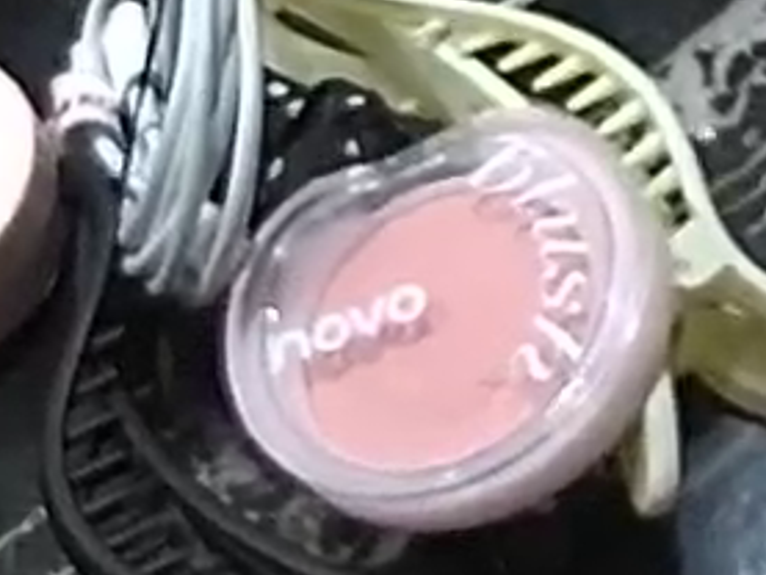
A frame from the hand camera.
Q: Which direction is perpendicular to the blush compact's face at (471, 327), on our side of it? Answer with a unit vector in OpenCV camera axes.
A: x=-0.45, y=-0.45, z=-0.77
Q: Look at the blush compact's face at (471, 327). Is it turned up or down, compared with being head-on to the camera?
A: Up.
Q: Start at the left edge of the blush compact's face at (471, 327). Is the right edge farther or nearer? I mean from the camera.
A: Nearer.
